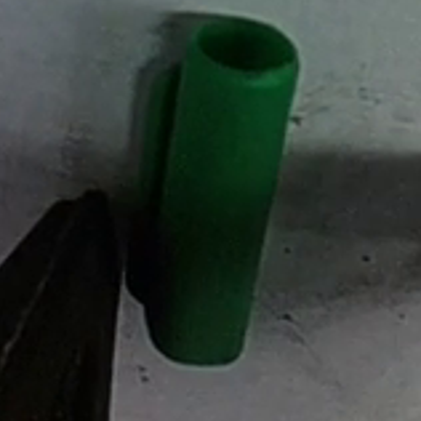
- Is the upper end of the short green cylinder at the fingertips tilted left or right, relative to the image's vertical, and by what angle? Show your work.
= Ends: upper (242, 18); lower (188, 364)
Result: right by 9 degrees
